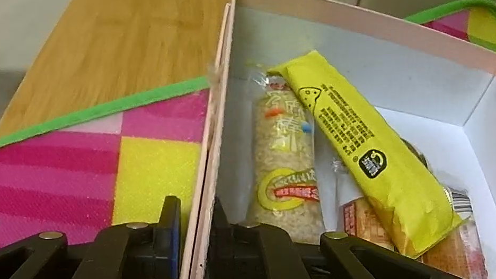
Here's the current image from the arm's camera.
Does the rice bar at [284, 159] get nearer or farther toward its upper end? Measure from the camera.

Farther

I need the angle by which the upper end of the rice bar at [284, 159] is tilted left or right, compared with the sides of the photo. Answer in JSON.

{"direction": "left", "degrees": 7}

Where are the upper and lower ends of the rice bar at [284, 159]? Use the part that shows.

[272, 72] and [292, 246]

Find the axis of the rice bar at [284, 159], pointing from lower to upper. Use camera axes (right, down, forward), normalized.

(-0.03, -0.73, 0.68)

